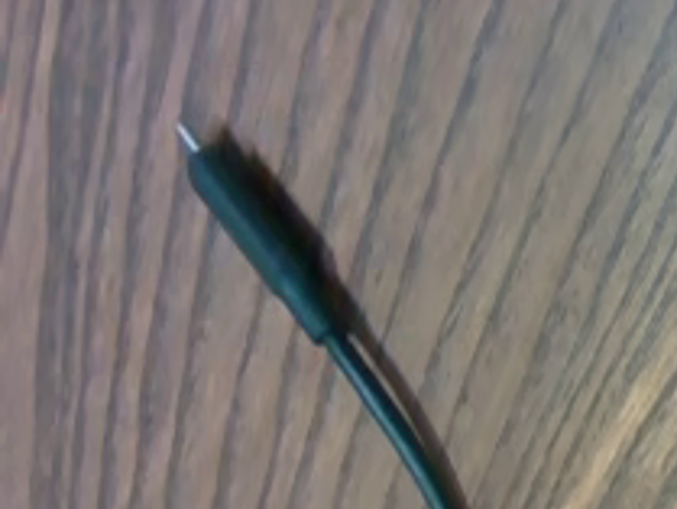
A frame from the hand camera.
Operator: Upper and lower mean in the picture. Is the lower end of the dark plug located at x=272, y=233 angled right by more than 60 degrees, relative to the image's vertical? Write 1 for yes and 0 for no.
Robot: 0
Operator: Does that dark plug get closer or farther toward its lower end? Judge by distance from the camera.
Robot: closer
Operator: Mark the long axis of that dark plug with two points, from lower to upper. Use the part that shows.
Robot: x=343, y=335 and x=193, y=121
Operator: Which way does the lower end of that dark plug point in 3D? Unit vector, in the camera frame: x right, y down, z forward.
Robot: [0.46, 0.81, -0.37]
